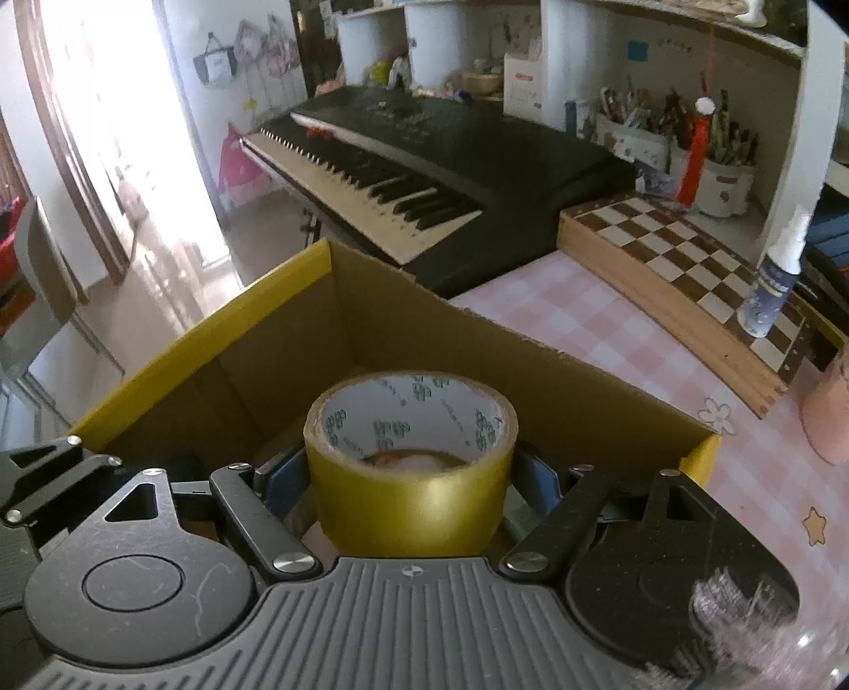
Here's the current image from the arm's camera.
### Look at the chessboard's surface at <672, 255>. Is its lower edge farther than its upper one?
no

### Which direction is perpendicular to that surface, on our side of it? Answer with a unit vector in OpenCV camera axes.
[-0.09, -0.68, -0.73]

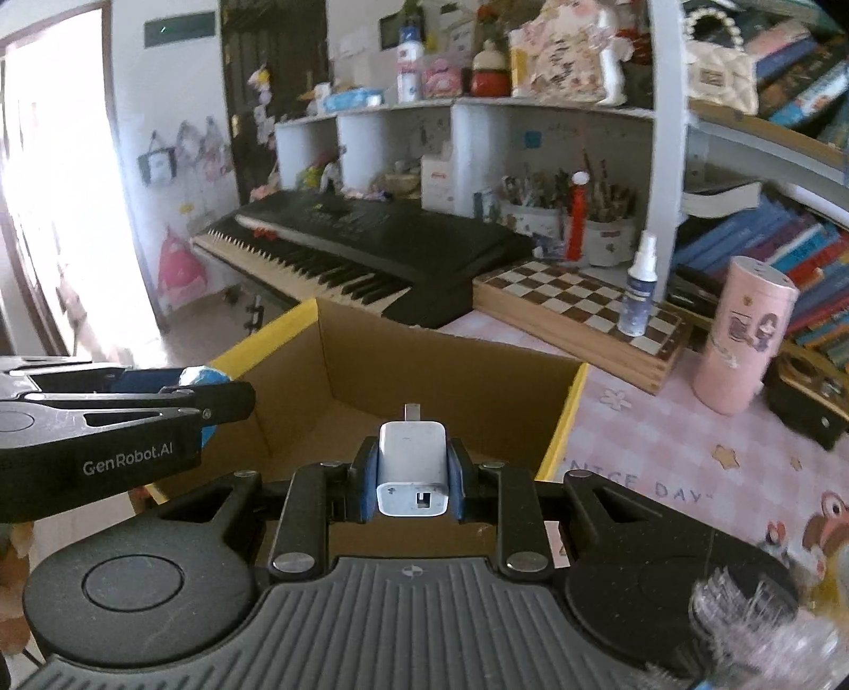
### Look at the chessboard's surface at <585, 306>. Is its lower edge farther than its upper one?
no

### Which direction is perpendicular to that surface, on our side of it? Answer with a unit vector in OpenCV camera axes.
[-0.04, -0.84, -0.55]

